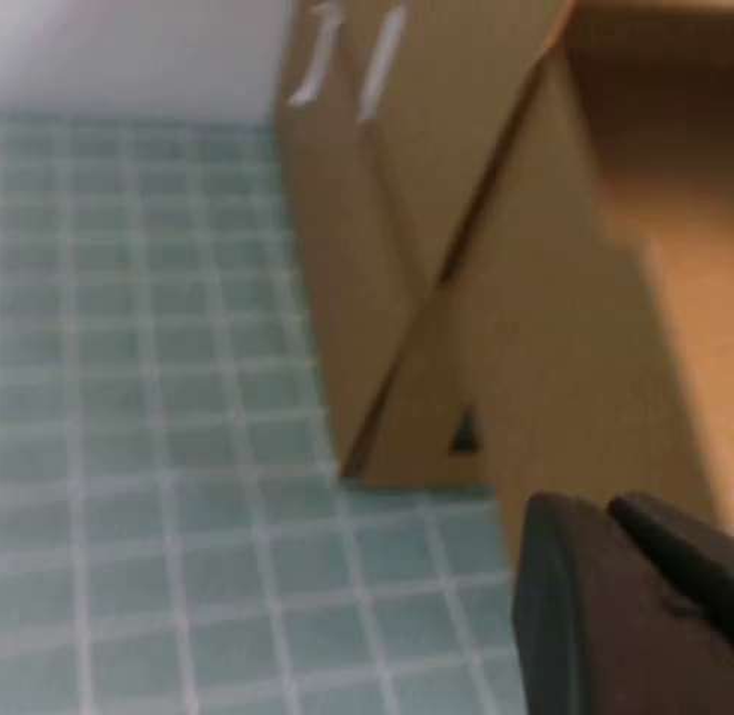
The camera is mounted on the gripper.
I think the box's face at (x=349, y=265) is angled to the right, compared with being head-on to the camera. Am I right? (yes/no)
no
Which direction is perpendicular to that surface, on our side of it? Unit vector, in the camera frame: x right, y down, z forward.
(-0.95, -0.04, -0.32)
